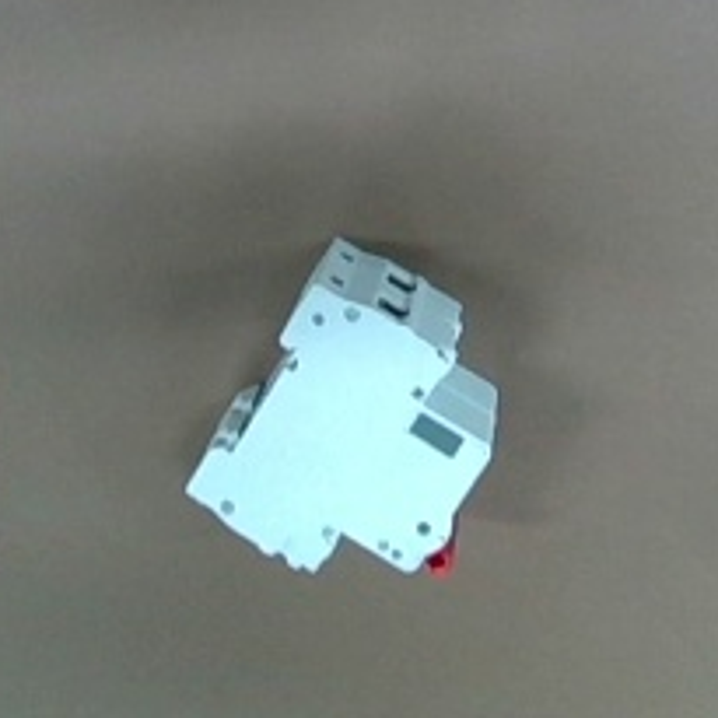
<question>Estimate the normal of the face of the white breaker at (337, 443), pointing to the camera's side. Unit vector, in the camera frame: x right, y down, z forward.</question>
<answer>x=-0.14, y=0.42, z=-0.90</answer>
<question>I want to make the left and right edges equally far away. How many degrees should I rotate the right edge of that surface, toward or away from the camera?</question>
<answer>Turn it 10 degrees away from the camera.</answer>
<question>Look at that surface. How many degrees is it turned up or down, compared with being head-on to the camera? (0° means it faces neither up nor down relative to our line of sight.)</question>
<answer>28 degrees down.</answer>
